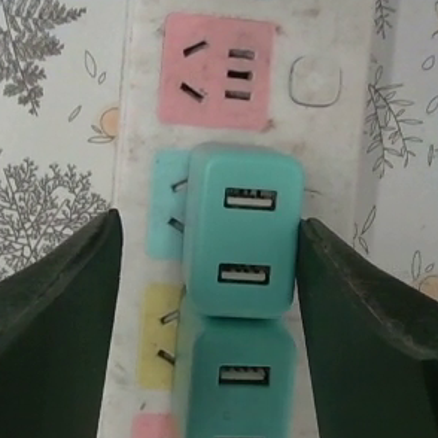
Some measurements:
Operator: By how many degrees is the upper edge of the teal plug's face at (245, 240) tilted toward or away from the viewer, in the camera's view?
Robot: toward by 11 degrees
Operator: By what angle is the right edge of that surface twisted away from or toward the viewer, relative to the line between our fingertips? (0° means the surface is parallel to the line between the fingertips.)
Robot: away by 6 degrees
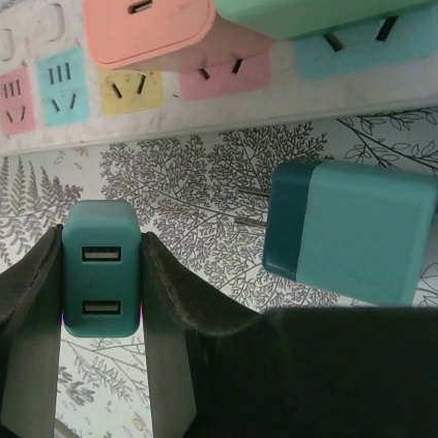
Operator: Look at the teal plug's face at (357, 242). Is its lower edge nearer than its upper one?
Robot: no
